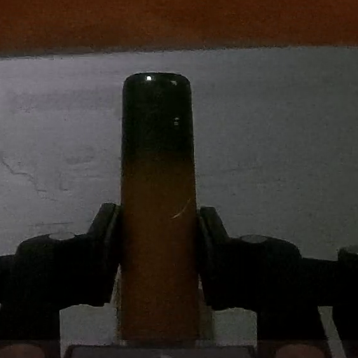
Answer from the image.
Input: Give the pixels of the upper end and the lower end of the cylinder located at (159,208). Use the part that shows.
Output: (157,72) and (163,344)
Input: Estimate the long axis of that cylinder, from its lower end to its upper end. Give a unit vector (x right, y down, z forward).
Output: [-0.04, -0.95, 0.32]
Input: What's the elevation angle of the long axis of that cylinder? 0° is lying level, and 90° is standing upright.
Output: 0 deg
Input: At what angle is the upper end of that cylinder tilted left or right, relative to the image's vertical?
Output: 1 deg left
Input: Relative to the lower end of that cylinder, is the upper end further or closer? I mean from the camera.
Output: Further
